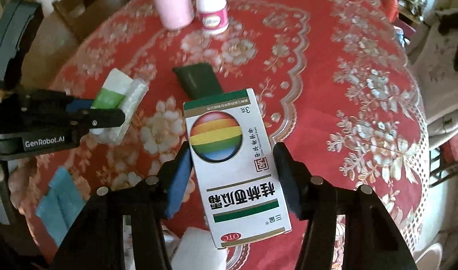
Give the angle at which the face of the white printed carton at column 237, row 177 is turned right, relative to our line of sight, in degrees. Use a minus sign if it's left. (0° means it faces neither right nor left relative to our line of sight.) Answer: 0
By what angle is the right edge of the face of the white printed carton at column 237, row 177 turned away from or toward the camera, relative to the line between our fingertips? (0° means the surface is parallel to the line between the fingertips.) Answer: toward by 2 deg
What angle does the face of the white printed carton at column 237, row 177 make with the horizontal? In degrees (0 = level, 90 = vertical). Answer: 14 deg
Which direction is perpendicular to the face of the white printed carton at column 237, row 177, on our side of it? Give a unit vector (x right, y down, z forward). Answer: [-0.04, -0.15, -0.99]
